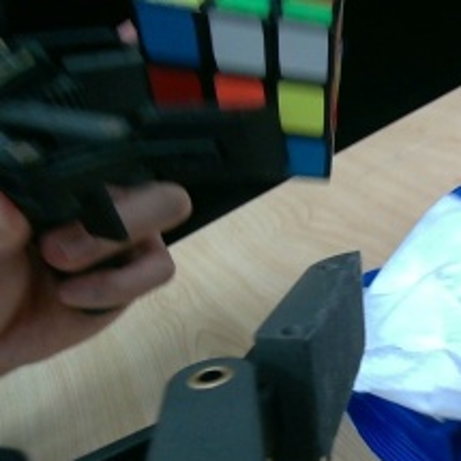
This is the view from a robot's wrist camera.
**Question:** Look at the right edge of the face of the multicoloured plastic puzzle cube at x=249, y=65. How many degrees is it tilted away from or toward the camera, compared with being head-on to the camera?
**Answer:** Toward the camera by 13°.

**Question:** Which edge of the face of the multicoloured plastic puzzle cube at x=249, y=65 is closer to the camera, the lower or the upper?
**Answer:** The upper edge.

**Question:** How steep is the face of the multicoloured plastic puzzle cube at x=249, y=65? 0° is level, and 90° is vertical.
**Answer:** 87°.

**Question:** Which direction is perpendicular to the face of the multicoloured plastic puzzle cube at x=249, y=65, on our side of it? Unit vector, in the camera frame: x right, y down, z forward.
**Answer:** [-0.24, 0.52, -0.82]

